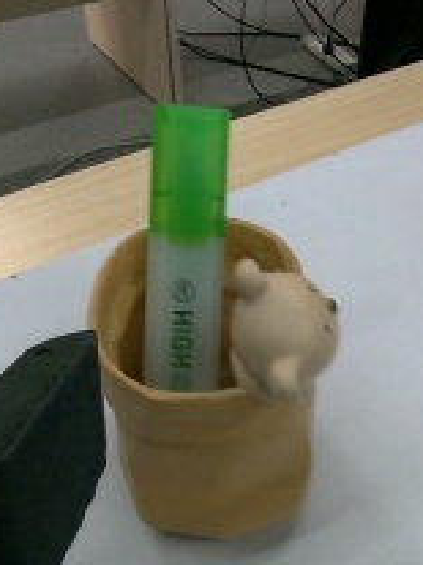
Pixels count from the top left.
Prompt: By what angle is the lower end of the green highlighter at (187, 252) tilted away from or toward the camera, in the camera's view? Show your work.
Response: Ends: lower (177, 389); upper (197, 107)
Axis, upper to lower (right, down, forward): [-0.08, 0.99, 0.11]
Result: away by 4 deg

